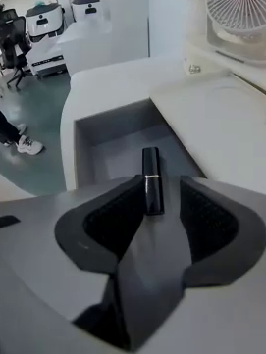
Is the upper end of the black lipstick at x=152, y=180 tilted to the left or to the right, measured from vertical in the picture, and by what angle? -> To the left by 7°.
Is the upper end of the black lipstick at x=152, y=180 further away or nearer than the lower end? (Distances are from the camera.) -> Further away.
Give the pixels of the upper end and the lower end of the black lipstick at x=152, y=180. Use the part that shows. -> x=149, y=148 and x=157, y=214
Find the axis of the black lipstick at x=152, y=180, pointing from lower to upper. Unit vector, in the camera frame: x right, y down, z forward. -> x=-0.04, y=-0.93, z=0.36
